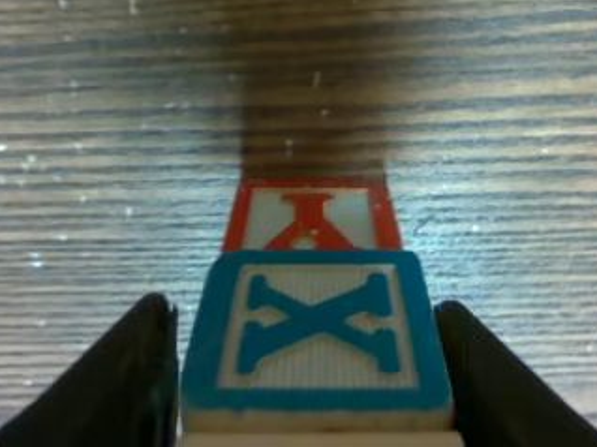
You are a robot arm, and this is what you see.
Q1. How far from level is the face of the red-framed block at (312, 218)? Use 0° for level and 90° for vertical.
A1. 86°.

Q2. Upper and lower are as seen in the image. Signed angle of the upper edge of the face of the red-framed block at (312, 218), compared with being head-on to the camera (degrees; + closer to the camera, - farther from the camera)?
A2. -62

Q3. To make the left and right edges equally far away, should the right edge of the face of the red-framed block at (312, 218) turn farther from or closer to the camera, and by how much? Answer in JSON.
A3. {"turn": "closer", "degrees": 3}

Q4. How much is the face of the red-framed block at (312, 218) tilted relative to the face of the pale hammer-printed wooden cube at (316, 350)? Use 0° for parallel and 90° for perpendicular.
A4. 7°.

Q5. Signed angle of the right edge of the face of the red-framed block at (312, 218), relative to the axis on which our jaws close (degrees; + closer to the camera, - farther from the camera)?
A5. -2

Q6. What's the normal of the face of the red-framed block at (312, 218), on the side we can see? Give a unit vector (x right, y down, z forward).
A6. [0.02, -0.88, -0.48]

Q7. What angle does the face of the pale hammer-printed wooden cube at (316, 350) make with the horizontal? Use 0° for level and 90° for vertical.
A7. 87°.

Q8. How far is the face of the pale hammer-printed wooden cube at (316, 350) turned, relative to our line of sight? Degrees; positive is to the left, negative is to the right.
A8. 1

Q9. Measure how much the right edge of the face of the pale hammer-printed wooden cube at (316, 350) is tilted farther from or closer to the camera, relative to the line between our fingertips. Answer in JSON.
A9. {"direction": "closer", "degrees": 1}

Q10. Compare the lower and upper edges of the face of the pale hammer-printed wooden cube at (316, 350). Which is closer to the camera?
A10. Lower.

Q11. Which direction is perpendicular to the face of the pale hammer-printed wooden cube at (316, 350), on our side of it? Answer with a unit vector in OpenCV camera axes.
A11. [-0.02, -0.81, -0.58]

